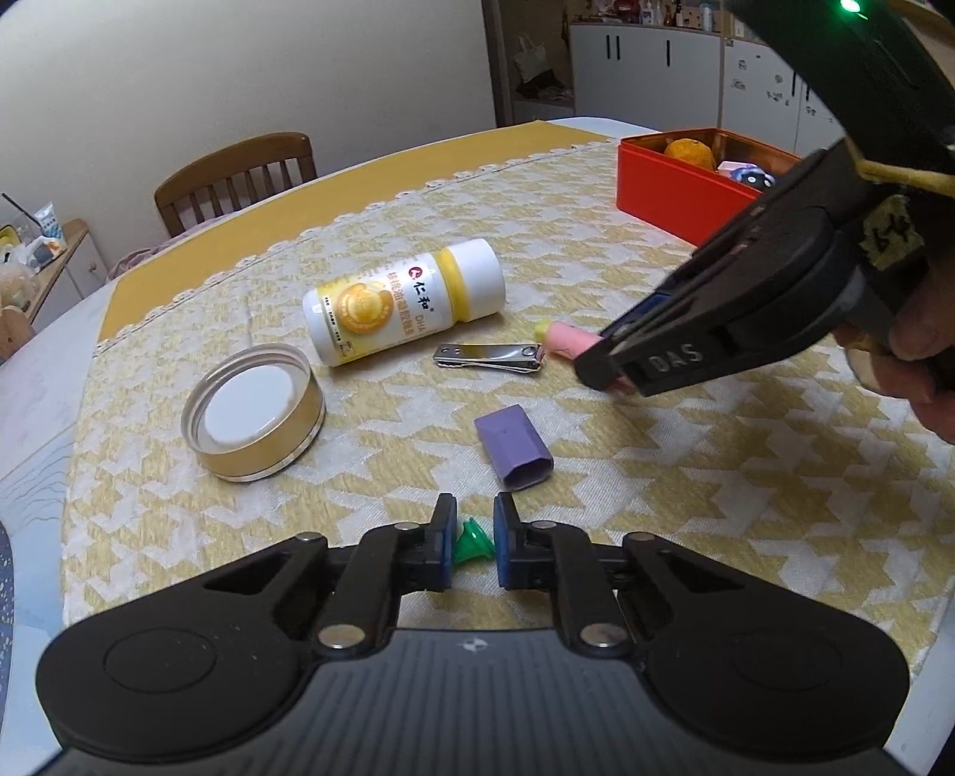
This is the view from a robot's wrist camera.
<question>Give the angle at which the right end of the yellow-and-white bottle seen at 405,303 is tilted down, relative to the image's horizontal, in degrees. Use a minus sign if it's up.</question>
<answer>-19</answer>
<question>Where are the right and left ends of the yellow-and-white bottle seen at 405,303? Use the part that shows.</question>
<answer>502,272 and 310,338</answer>
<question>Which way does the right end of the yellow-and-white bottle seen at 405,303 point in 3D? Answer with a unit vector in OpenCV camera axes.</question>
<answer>(0.92, -0.34, 0.20)</answer>
